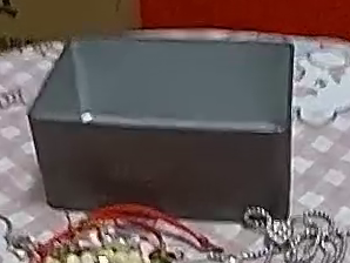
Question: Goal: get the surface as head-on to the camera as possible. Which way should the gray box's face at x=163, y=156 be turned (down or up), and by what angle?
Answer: Turn it up by 40°.

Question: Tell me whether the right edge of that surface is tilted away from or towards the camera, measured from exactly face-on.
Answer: Towards.

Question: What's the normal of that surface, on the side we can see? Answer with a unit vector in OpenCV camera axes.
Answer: x=-0.15, y=0.60, z=-0.78

